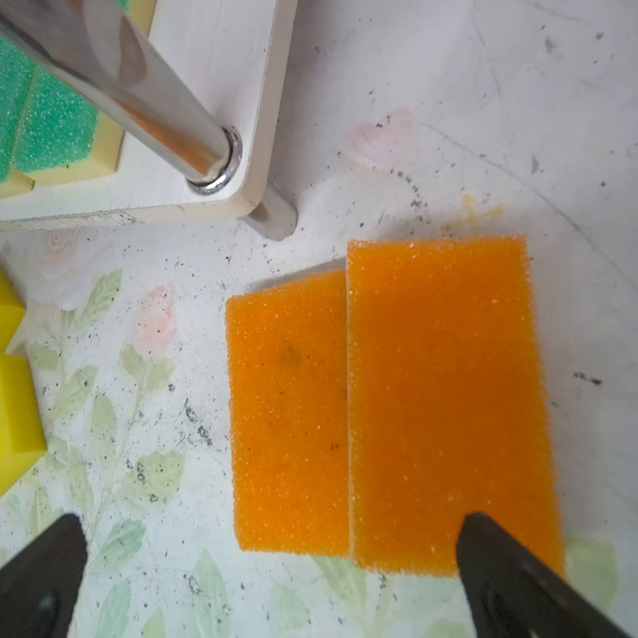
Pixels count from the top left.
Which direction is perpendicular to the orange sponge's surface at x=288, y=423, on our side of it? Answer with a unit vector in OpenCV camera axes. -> (-0.38, -0.20, -0.90)
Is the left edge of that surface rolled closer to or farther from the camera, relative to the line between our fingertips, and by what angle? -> 30 degrees farther
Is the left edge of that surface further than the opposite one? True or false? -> True
